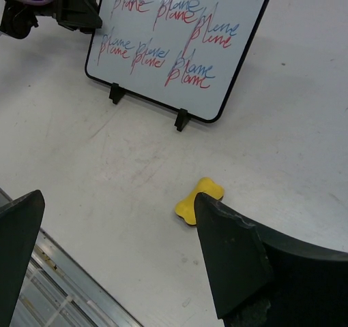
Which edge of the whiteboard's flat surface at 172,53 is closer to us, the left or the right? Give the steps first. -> Normal (right, down, forward): x=-0.42, y=0.14, z=-0.90
Result: right
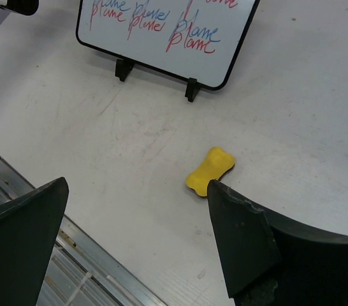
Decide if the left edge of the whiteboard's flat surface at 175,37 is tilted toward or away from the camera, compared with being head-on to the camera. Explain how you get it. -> Normal (right, down, forward): x=-0.47, y=0.25, z=-0.85
Result: away
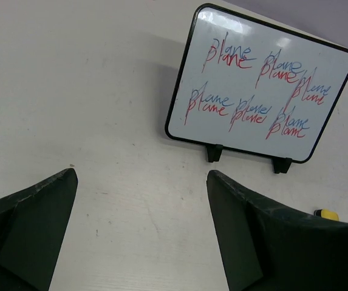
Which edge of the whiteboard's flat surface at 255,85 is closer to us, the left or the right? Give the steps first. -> Normal (right, down, forward): x=0.24, y=0.33, z=-0.91
Result: left
